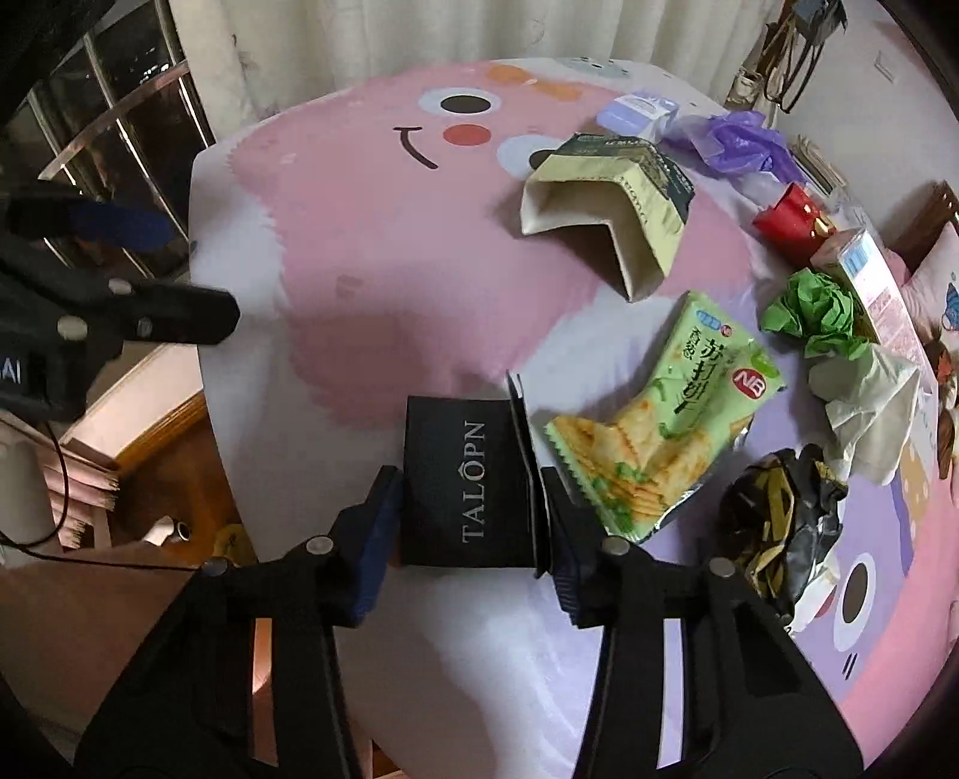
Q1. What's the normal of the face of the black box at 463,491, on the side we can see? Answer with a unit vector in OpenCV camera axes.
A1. (-0.01, -0.43, -0.90)

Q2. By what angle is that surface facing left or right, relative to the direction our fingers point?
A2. left by 3°

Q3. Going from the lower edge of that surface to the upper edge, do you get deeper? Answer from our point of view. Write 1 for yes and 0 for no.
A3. 1

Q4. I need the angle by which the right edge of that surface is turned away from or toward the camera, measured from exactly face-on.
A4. toward by 3°

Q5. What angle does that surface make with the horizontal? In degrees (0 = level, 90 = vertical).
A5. 5°

